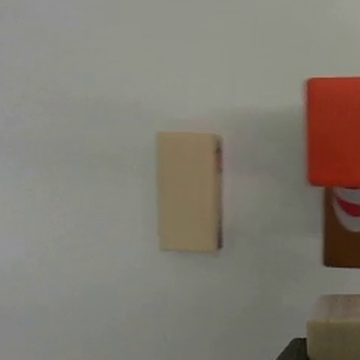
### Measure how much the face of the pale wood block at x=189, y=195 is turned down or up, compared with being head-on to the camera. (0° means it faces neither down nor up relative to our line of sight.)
2 degrees down.

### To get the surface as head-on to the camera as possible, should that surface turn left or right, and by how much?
Turn it 24 degrees right.

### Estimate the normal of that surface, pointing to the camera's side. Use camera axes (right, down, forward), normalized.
[-0.42, 0.01, -0.91]

